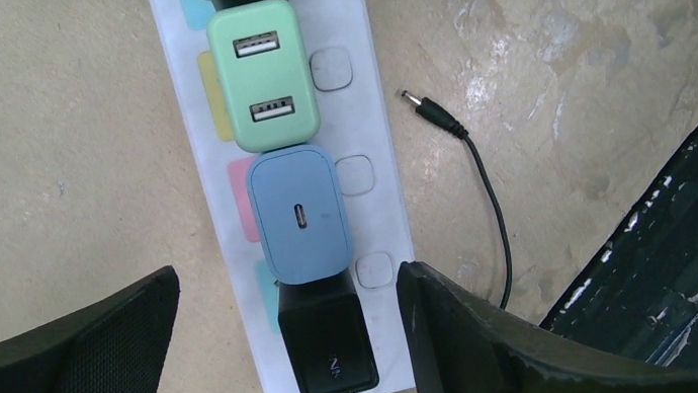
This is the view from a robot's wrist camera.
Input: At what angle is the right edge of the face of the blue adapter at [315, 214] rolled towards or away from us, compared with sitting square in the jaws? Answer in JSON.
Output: {"direction": "none", "degrees": 0}
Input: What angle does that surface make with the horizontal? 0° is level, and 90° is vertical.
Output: 4°
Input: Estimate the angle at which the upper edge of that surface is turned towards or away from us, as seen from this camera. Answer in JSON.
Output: {"direction": "towards", "degrees": 13}
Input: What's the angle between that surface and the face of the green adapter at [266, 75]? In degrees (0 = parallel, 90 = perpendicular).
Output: 2°
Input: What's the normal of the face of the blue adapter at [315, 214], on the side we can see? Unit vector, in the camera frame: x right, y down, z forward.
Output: (0.08, 0.18, -0.98)
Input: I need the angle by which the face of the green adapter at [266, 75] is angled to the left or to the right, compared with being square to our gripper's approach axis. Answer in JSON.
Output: {"direction": "right", "degrees": 2}
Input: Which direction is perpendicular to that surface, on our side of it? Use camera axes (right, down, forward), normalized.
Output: (0.10, 0.20, -0.97)
